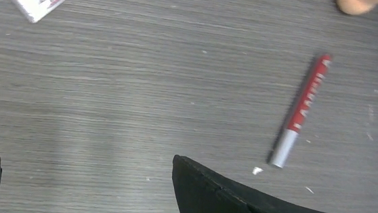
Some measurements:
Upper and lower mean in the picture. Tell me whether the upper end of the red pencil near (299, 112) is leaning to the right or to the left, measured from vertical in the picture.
to the right

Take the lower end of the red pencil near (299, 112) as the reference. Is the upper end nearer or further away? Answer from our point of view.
further away

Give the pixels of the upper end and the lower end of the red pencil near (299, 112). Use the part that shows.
(326, 53) and (275, 166)

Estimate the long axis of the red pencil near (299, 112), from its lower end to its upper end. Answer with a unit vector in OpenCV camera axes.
[0.41, -0.86, 0.30]

